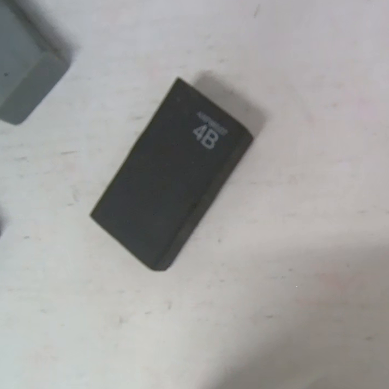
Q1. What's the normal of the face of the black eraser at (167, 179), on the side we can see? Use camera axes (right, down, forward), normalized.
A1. x=-0.35, y=-0.17, z=-0.92

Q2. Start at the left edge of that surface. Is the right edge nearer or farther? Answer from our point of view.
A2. Nearer.

